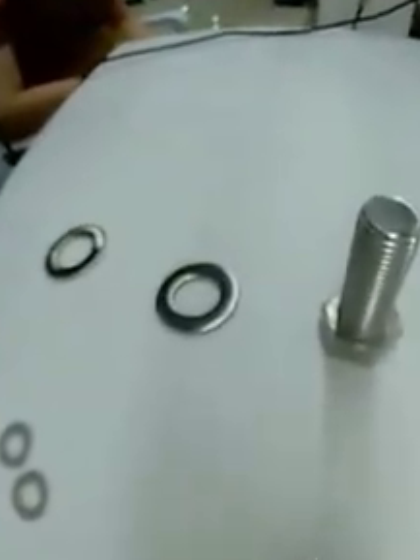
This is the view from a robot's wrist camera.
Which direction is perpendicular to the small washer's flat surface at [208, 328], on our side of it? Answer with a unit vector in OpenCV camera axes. (-0.16, -0.61, -0.78)
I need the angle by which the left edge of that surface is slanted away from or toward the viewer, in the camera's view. Away by 11 degrees.
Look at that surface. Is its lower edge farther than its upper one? No.
